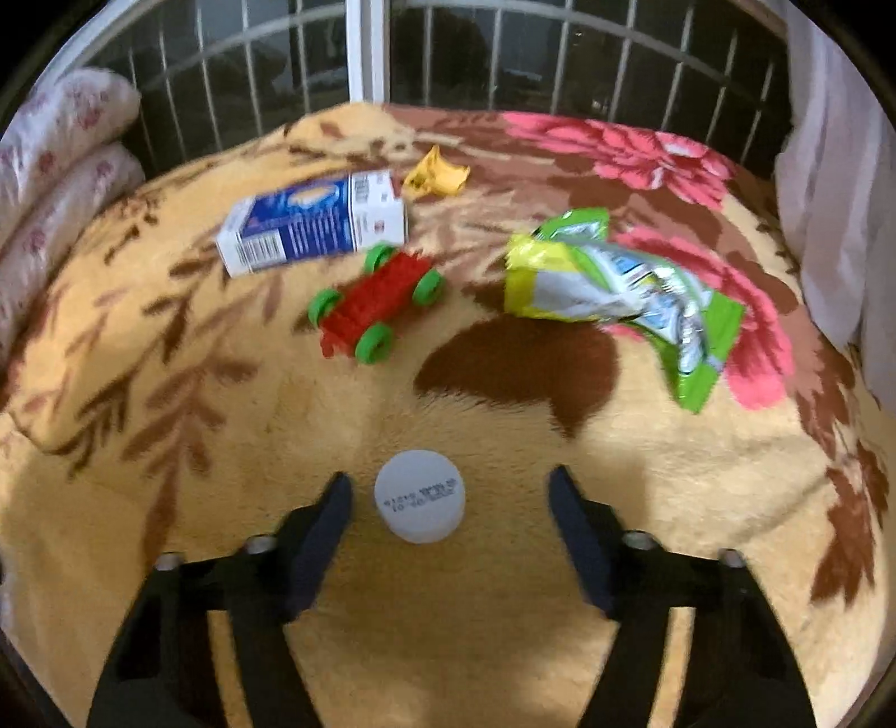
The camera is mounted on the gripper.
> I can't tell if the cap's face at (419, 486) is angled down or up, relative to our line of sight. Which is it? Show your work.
Normal (right, down, forward): x=-0.01, y=-0.61, z=-0.80
Result: Up
